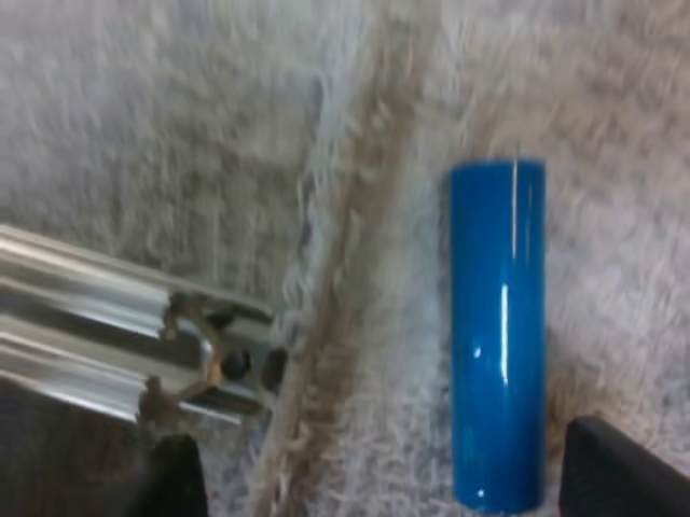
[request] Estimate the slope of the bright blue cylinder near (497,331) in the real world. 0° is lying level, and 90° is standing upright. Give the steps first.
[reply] Ends: lower (498,512); upper (497,160)
Axis, upper to lower (right, down, forward): [0.01, 1.00, 0.04]
Up: [-0.07, 0.05, -1.00]
Result: 0°
